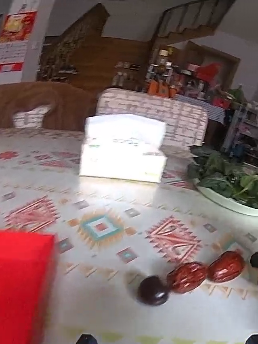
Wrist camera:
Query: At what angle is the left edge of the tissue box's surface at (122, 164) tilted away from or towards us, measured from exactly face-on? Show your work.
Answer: Normal (right, down, forward): (0.11, 0.37, -0.92)
Result: towards us by 6°
